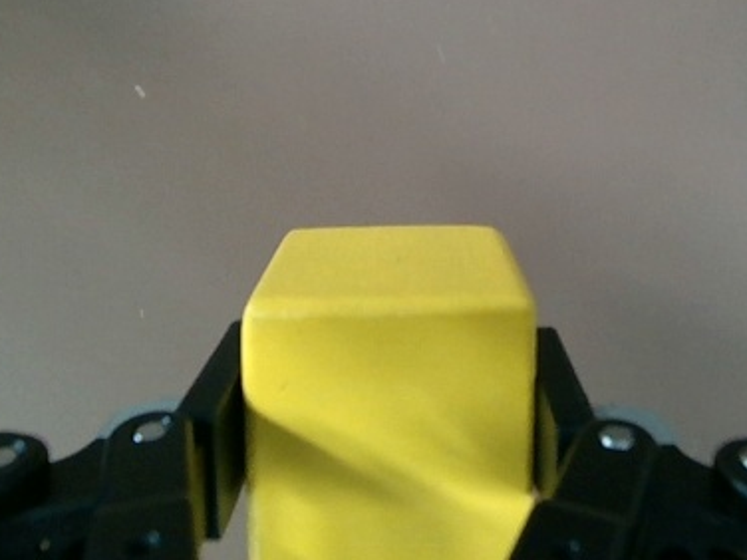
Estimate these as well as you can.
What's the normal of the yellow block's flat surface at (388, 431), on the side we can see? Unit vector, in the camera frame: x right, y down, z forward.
(-0.05, 0.26, -0.96)
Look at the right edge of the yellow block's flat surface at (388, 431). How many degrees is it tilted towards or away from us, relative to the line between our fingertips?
away from us by 2°
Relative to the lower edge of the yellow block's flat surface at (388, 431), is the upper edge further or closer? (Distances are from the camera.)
closer
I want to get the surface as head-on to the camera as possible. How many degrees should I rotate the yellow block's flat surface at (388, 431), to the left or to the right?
turn it to the right by 2°
